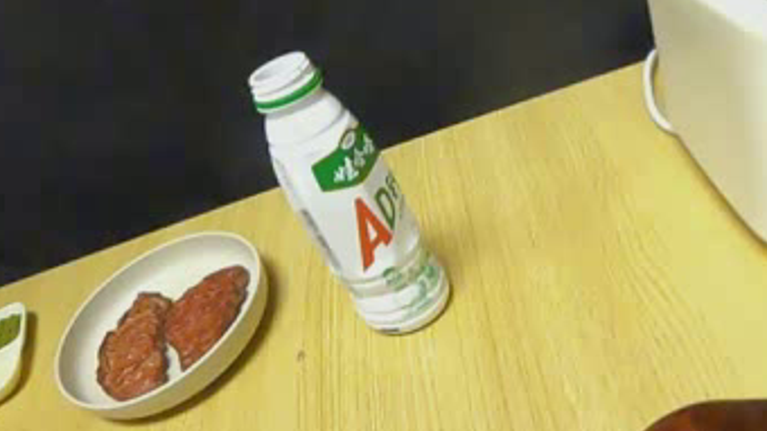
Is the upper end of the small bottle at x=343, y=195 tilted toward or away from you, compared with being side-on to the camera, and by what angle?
22 degrees toward me

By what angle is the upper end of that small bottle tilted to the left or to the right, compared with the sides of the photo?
28 degrees to the left

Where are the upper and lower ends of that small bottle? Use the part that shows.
x=274, y=59 and x=419, y=327

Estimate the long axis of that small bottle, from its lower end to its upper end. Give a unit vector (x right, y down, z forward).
x=-0.39, y=-0.83, z=-0.40

